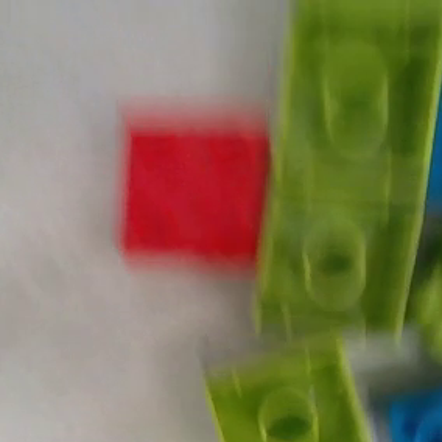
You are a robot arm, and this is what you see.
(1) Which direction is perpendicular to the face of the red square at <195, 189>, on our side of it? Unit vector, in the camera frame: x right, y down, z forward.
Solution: (-0.02, -0.14, -0.99)
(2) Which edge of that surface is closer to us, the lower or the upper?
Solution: the lower edge
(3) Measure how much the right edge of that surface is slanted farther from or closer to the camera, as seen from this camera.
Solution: closer to the camera by 3 degrees
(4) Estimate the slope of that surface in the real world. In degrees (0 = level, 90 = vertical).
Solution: 2 degrees
